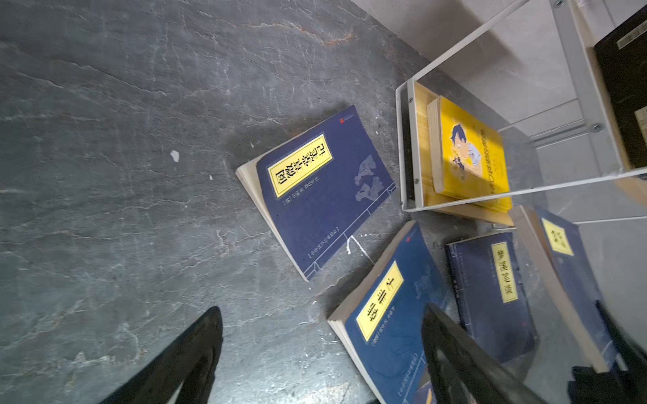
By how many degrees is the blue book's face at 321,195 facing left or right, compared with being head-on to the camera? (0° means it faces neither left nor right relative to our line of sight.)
right by 36 deg

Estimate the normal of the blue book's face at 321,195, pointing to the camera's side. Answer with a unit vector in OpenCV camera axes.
[0.59, -0.10, -0.80]

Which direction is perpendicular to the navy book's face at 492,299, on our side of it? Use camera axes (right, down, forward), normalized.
[0.26, -0.13, -0.96]

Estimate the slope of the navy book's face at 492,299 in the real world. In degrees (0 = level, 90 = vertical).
16 deg

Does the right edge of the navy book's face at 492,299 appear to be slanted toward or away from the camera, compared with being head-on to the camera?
away

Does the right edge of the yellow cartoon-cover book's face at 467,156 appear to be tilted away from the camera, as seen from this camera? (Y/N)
Y

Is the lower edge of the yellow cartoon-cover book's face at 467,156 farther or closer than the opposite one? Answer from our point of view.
closer

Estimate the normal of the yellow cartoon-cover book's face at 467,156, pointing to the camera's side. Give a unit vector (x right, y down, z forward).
[0.52, -0.13, -0.85]

